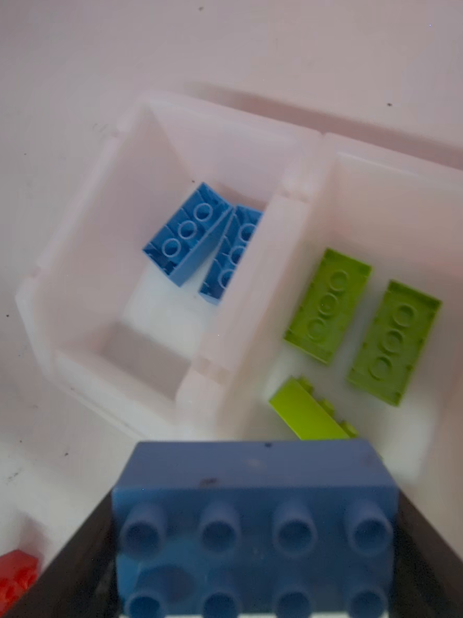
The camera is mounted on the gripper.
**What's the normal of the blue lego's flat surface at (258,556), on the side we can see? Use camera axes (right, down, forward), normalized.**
x=-0.02, y=0.06, z=-1.00

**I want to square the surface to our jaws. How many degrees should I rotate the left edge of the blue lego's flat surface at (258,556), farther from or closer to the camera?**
turn it 1° farther from the camera

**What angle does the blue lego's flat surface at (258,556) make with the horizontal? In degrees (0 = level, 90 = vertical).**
23°

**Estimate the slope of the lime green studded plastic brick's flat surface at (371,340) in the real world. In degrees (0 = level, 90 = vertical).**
1°

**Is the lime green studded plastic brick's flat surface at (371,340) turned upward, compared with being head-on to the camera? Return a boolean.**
true

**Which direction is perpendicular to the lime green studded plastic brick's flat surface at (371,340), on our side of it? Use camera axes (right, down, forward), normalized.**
x=-0.28, y=-0.26, z=-0.92

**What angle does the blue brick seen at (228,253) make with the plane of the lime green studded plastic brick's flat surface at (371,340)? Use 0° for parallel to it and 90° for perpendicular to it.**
1°

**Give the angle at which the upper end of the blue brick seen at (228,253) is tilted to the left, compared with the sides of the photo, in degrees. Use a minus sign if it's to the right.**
-23

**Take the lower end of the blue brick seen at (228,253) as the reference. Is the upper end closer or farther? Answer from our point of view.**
farther

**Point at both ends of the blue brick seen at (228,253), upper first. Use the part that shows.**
(249,205) and (208,301)

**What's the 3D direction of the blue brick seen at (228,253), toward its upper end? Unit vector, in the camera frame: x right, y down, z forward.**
x=0.40, y=-0.91, z=0.15

